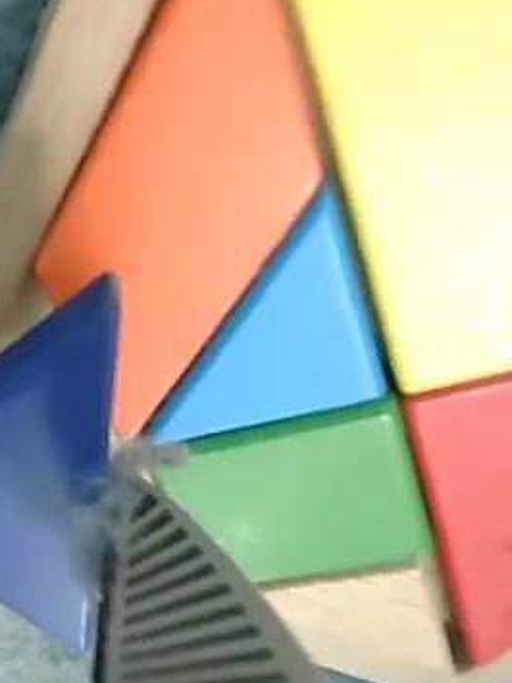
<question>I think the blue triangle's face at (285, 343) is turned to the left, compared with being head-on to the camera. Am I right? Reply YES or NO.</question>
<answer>NO</answer>
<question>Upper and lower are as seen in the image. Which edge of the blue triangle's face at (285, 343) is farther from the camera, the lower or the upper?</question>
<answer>Lower</answer>
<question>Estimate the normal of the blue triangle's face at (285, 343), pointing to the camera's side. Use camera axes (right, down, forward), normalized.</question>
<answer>(0.12, 0.60, -0.79)</answer>
